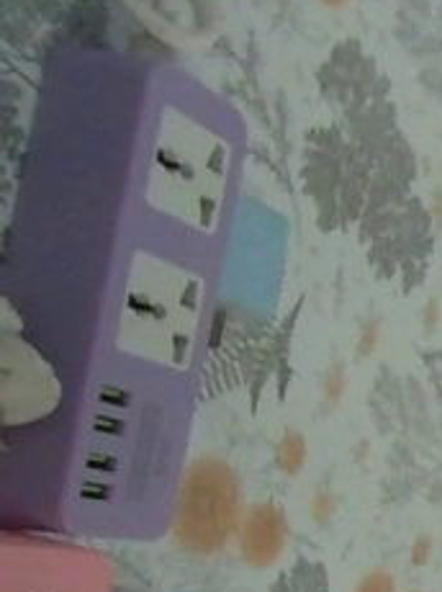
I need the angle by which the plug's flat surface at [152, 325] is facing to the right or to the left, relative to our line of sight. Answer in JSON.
{"direction": "right", "degrees": 54}
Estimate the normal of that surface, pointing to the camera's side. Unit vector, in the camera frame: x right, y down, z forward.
(0.83, 0.09, -0.55)
